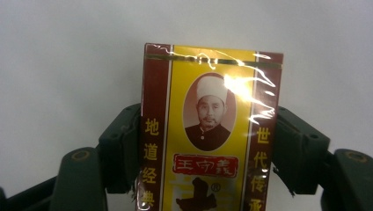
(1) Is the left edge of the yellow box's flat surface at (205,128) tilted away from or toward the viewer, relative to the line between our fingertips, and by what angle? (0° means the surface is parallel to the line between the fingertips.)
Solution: 2 degrees away from the viewer
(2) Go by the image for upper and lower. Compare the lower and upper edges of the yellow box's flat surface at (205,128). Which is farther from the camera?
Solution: the lower edge
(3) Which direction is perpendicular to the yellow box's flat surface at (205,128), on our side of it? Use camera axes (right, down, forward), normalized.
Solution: x=-0.02, y=0.08, z=-1.00
